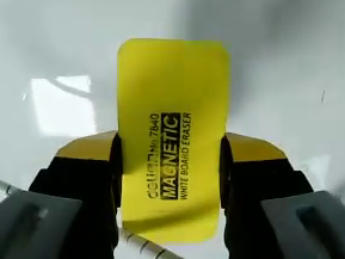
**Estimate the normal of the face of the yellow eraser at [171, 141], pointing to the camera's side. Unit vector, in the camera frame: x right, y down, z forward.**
[0.02, 0.25, -0.97]

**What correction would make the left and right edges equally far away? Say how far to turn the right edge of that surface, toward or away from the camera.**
turn it toward the camera by 1°

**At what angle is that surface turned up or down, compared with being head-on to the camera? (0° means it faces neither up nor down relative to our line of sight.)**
down by 17°

